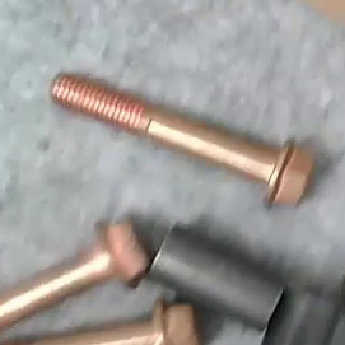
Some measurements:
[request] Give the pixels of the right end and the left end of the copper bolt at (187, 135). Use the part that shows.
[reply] (307, 181) and (52, 83)
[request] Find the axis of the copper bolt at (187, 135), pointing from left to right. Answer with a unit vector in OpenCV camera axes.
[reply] [0.89, 0.32, -0.31]
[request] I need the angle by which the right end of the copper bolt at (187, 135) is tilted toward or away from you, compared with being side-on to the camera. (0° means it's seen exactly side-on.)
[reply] 19° toward me
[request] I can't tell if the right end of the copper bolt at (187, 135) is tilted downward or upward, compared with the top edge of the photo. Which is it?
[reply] Downward
